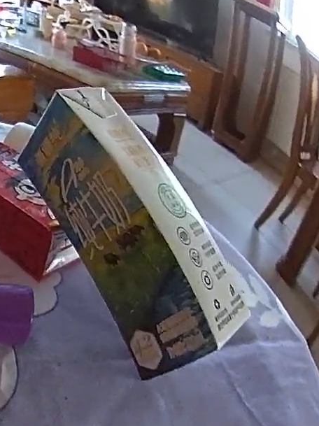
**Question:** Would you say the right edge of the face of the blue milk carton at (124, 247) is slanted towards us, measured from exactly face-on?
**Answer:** yes

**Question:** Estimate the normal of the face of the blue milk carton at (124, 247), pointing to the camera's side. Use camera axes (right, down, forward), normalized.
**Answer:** x=-0.50, y=0.23, z=-0.84

